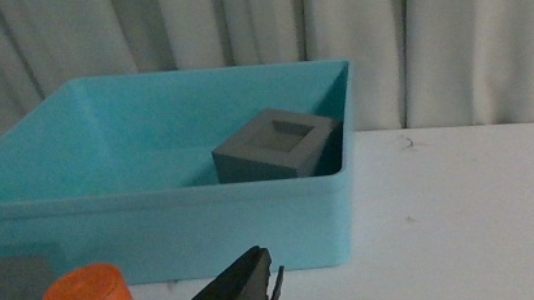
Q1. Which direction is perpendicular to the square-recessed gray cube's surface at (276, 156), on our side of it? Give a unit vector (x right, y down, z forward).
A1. x=-0.17, y=-0.85, z=-0.50

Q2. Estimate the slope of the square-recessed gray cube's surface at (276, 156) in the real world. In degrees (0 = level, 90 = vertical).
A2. 2°

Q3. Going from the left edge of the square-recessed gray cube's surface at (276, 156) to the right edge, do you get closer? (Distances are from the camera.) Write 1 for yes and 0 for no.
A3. 1

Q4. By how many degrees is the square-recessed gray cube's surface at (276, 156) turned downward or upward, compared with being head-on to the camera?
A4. Up by 59°

